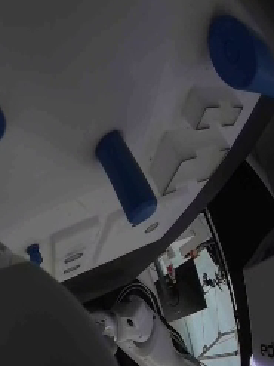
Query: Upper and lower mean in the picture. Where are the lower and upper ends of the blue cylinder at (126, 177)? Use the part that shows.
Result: (148, 218) and (101, 137)
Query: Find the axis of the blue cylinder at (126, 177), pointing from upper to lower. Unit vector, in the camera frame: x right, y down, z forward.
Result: [0.54, 0.77, -0.34]
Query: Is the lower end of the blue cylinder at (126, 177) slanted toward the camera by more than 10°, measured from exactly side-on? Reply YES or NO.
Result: YES
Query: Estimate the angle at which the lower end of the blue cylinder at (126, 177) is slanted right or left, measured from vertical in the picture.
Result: Right by 30°.
